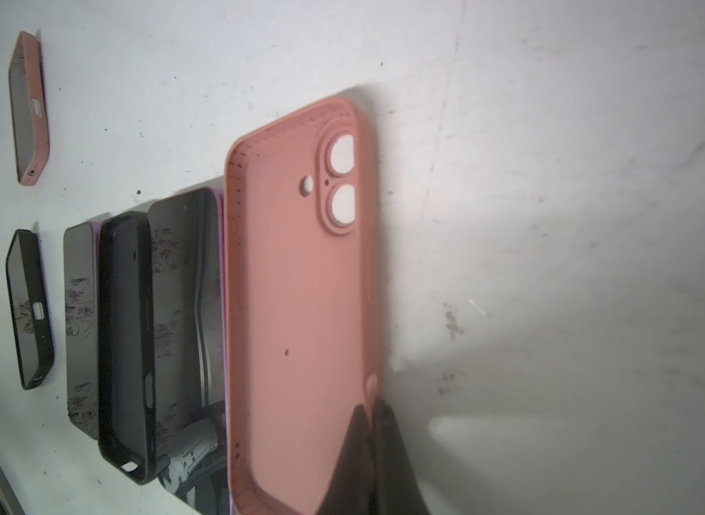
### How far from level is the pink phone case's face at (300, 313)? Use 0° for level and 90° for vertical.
2°

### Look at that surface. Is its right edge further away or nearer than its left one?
Nearer

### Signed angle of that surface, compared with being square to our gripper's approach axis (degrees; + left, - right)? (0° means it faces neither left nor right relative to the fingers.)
32

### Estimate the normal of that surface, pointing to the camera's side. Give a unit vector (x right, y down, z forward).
x=-0.54, y=0.03, z=-0.84

